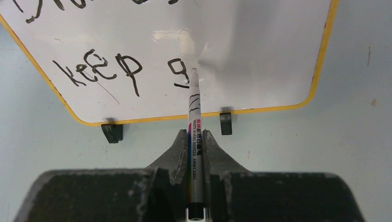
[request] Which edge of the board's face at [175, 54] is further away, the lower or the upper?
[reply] The lower edge
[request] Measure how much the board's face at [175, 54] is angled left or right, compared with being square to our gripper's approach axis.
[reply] Left by 3 degrees
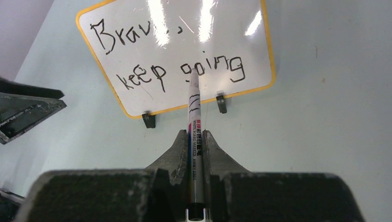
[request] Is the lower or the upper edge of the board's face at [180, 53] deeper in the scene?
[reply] The lower edge
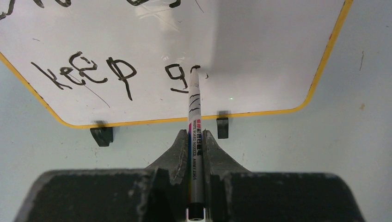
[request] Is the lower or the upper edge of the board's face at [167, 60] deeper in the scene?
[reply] The lower edge
